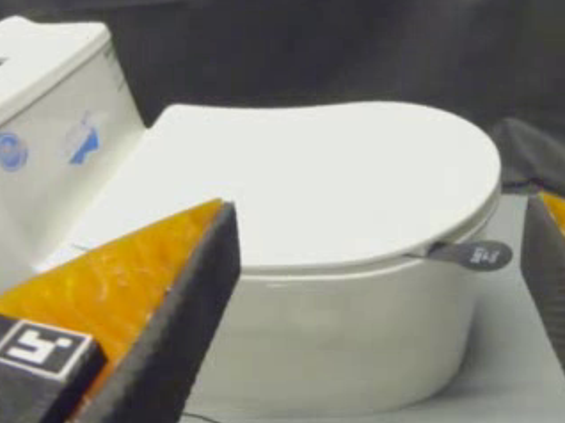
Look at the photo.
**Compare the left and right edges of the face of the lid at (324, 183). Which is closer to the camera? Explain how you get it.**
Normal (right, down, forward): x=-0.17, y=-0.76, z=-0.62
Result: Right

